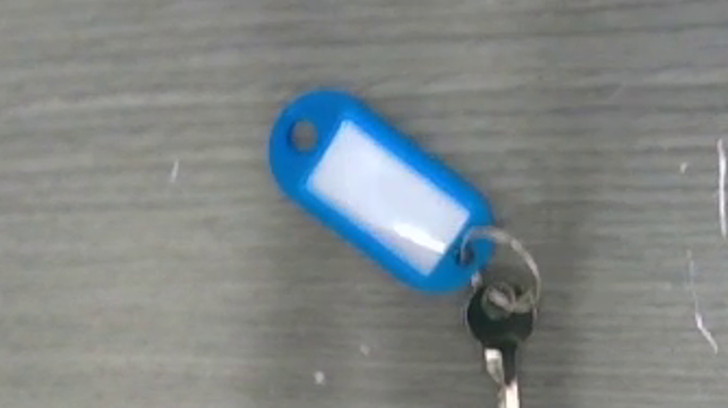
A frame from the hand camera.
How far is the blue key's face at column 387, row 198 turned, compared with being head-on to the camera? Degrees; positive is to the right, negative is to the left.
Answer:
-10
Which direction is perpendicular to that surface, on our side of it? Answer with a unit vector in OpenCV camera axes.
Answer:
[-0.20, 0.03, -0.98]
